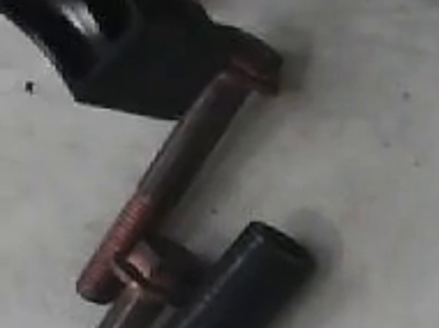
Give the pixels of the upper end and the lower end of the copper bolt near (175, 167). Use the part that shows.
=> (266, 44) and (79, 296)
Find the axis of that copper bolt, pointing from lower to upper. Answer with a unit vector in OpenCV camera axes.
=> [0.56, -0.82, -0.14]
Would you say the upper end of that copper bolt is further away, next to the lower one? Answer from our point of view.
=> no
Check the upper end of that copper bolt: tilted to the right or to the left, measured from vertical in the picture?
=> right
